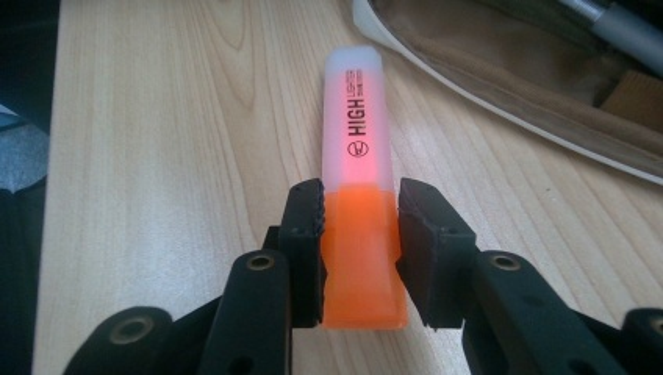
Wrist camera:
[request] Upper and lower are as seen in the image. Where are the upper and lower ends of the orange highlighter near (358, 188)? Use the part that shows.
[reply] (350, 48) and (366, 328)
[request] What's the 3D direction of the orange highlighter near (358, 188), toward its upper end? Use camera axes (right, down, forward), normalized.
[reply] [0.00, -0.78, 0.63]
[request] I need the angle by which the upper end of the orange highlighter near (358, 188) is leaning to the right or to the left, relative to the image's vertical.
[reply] left by 3°
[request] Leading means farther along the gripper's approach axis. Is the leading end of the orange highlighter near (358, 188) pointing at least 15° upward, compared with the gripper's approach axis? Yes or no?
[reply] yes
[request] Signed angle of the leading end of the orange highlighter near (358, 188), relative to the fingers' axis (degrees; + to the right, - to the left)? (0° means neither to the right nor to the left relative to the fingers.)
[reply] 0
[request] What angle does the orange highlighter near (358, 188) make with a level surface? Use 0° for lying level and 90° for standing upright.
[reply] 15°
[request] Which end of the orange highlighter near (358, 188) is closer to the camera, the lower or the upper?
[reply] lower
